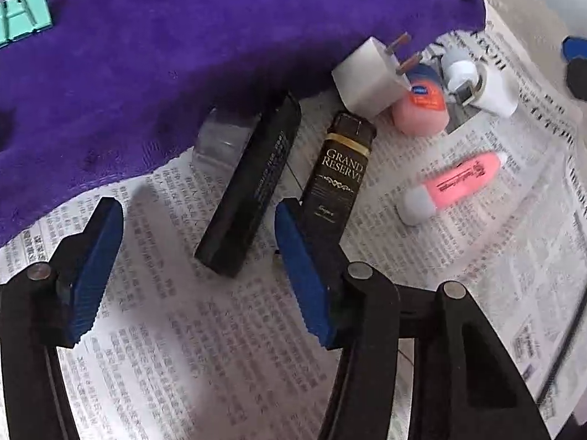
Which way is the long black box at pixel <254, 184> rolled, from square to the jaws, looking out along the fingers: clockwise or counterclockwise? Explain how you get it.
Ends: upper <290, 95>; lower <214, 272>
Axis, lower to upper (right, down, forward): x=0.33, y=-0.90, z=0.29
Fingers: x=-0.26, y=-0.53, z=0.80
Result: Clockwise
